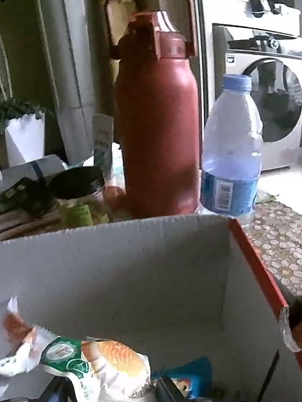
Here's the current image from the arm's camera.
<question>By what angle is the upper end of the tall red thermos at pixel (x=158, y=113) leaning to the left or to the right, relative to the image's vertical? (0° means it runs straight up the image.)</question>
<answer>4° to the left.</answer>
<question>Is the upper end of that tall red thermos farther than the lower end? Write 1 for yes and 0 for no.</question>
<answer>0</answer>
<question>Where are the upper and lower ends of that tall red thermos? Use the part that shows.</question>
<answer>(x=149, y=11) and (x=162, y=218)</answer>
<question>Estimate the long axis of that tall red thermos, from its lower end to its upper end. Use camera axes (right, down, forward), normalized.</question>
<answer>(-0.04, -0.92, -0.39)</answer>
